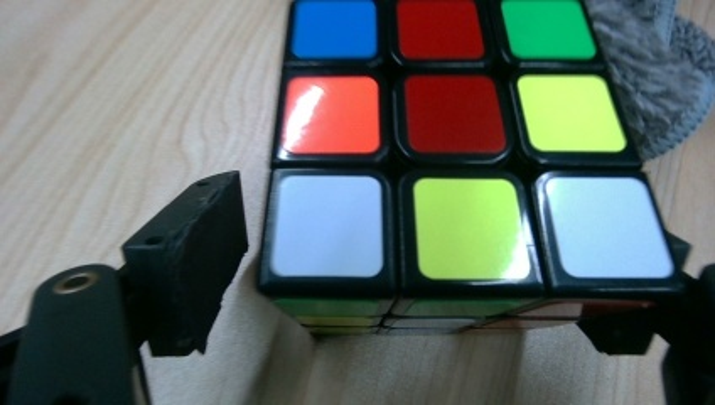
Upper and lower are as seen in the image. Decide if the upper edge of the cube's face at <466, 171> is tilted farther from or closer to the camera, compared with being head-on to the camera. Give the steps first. Normal (right, down, forward): (0.01, -0.37, -0.93)
Result: farther
